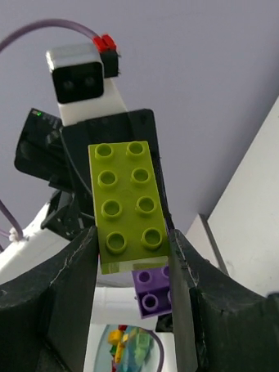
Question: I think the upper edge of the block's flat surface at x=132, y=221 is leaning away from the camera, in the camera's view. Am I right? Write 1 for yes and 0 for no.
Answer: 1

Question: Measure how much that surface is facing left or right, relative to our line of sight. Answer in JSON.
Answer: {"direction": "right", "degrees": 1}

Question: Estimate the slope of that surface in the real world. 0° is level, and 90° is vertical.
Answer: 72°.

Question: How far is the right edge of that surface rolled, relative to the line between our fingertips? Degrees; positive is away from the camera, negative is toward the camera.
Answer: 3

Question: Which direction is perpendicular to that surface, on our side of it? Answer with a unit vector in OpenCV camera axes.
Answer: [0.03, -0.54, -0.84]

